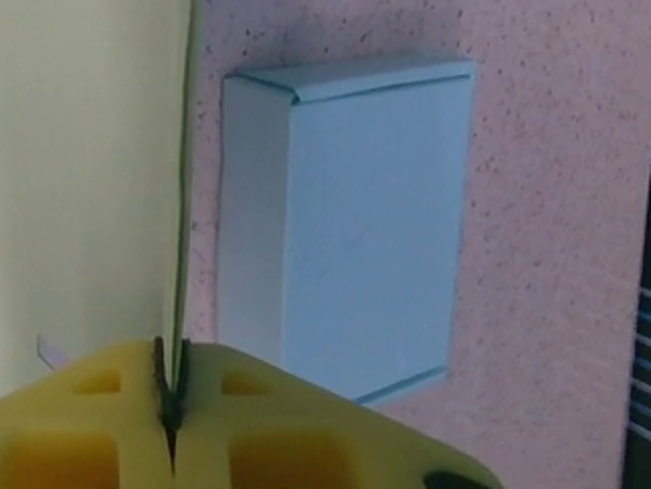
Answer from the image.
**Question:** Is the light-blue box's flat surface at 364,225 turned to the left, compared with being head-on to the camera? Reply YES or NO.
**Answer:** NO

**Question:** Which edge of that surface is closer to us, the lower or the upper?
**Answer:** Upper.

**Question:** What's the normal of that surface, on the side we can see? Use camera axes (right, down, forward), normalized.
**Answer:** (0.64, 0.34, -0.69)

